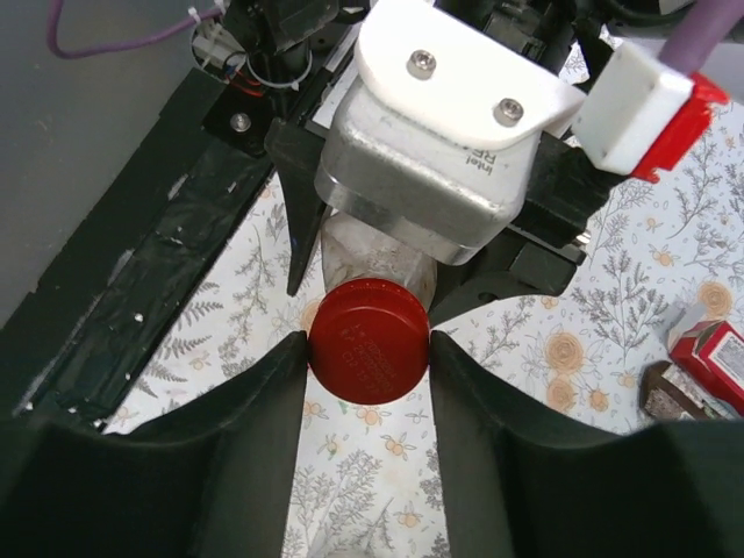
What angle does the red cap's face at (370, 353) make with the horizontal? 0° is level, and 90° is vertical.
37°.
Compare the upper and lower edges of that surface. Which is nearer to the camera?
Upper.
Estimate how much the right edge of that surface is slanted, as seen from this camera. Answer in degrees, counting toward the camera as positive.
4
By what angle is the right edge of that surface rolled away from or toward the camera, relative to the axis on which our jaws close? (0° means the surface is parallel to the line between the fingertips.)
Toward by 3°.
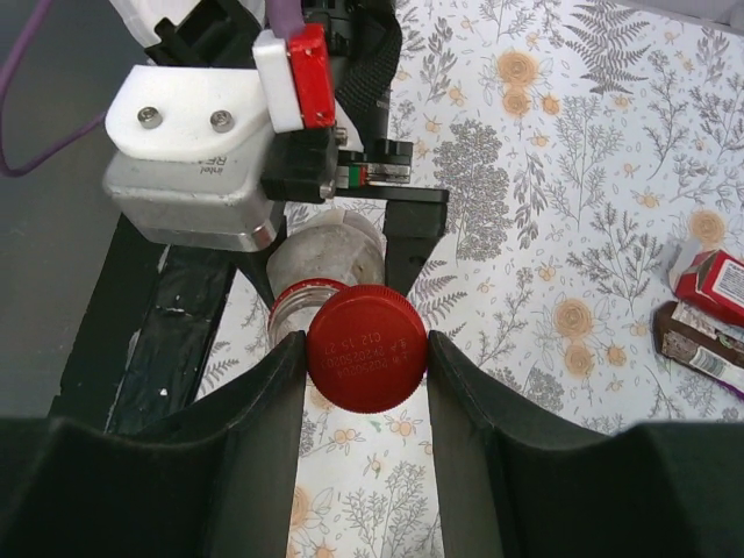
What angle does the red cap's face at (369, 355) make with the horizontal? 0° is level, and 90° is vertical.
25°.
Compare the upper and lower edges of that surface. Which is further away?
Lower.
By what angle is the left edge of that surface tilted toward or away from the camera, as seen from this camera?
Away by 3°.
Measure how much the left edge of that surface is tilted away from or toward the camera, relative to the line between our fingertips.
Away by 2°.
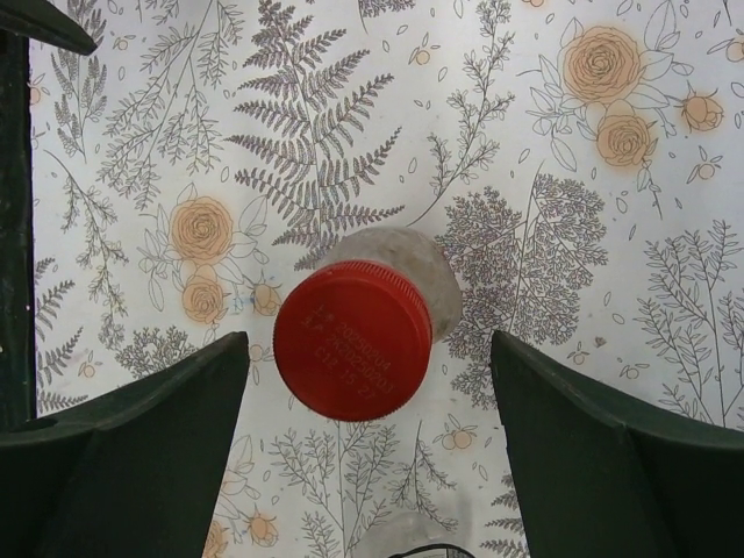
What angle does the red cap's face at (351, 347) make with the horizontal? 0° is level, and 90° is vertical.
4°.
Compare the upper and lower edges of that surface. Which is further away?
Lower.
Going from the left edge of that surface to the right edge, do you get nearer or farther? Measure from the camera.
Nearer.
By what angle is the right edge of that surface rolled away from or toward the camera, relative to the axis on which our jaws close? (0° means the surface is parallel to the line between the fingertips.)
Toward by 6°.
